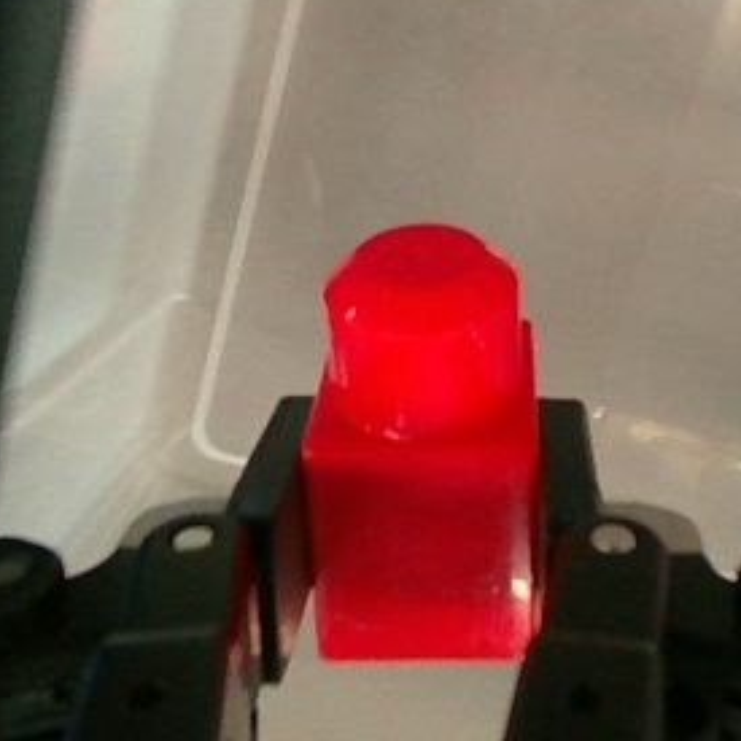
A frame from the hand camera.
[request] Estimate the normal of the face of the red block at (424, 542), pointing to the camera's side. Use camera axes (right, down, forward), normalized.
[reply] x=-0.15, y=0.44, z=-0.89
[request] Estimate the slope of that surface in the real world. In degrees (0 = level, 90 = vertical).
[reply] 3 deg
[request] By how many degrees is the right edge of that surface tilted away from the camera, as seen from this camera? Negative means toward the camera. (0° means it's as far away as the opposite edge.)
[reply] -7
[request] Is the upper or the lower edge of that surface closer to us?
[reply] the upper edge
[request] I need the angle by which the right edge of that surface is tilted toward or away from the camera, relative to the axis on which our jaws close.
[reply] 2 deg toward the camera
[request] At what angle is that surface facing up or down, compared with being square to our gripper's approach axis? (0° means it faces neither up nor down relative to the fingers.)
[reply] 7 deg down
